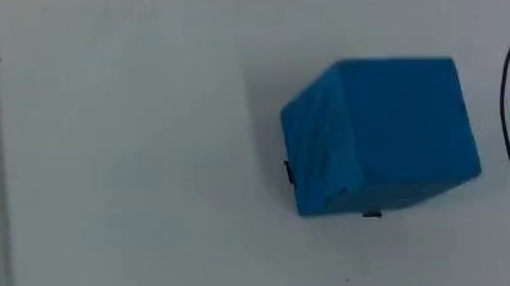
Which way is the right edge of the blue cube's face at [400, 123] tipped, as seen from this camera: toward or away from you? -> Away from me
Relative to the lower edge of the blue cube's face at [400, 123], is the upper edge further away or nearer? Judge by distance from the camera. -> Further away
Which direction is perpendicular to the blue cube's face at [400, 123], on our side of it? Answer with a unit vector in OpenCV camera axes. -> (0.31, -0.36, -0.88)
